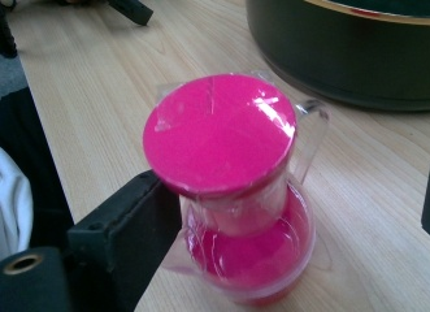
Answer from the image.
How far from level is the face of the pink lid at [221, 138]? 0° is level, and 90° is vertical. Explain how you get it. Normal (right, down, forward): [-0.22, -0.52, -0.83]
Up: [-0.20, -0.57, -0.80]
Result: 3°.
